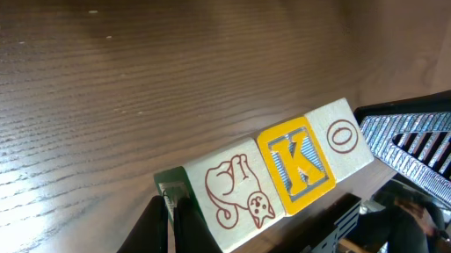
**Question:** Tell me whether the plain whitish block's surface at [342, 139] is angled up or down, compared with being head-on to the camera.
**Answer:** Up

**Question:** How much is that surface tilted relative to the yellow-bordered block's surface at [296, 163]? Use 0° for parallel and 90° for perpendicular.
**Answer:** 3°

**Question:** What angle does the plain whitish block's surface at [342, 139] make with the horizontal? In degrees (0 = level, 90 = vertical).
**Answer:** 36°

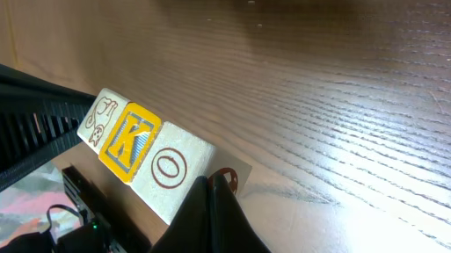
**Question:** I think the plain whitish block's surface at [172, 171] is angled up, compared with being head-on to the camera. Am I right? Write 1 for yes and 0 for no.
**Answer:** 1

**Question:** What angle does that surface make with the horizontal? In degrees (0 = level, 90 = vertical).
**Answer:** 36°

